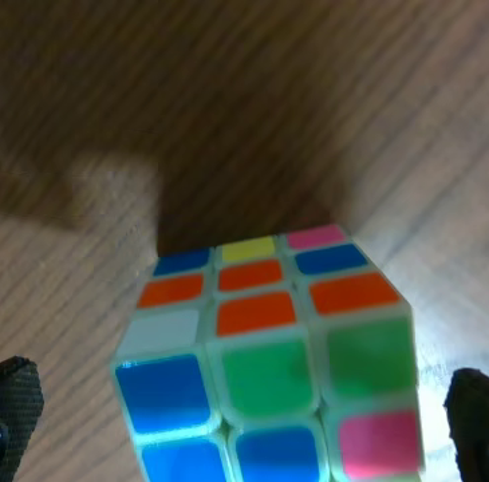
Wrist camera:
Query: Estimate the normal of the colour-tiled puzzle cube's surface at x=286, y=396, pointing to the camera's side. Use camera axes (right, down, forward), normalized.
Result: x=0.01, y=0.23, z=-0.97
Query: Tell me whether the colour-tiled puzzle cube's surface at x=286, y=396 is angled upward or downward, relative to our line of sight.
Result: Down
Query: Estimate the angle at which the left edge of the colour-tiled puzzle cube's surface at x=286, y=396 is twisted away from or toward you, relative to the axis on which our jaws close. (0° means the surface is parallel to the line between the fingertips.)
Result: 0 degrees
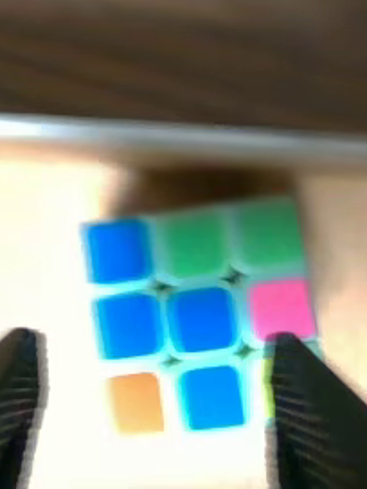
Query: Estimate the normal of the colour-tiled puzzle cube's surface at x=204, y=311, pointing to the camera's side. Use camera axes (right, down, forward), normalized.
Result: x=0.06, y=0.07, z=-1.00
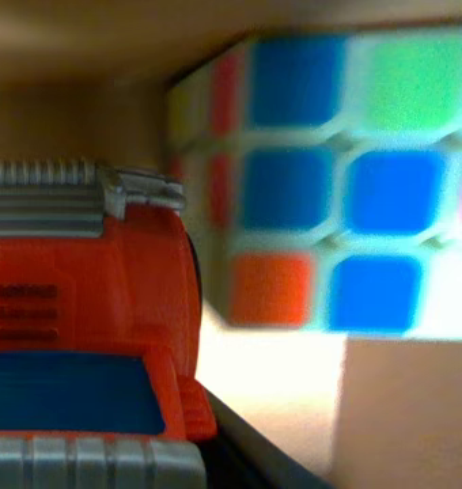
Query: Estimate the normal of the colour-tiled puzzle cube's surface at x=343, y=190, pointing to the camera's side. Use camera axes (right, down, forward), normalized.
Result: x=0.29, y=0.21, z=-0.93
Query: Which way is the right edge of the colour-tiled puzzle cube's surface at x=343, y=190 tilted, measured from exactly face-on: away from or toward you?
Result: Away
